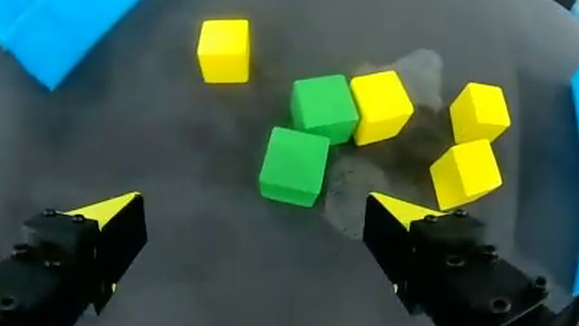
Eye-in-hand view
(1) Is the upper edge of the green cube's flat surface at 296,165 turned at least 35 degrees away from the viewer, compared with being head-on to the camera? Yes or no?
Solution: no
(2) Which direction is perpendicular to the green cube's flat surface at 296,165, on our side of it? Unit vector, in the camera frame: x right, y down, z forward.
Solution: [0.05, -0.34, -0.94]
